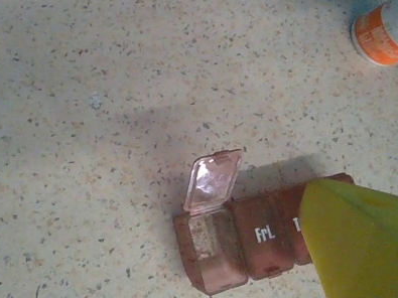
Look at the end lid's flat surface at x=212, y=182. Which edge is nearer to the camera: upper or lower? Upper
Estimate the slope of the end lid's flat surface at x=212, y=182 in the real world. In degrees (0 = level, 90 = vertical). 53°
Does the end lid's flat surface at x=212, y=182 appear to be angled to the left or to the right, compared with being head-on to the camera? Right
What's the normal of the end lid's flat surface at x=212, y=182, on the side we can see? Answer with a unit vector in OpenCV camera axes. x=0.41, y=0.70, z=-0.59
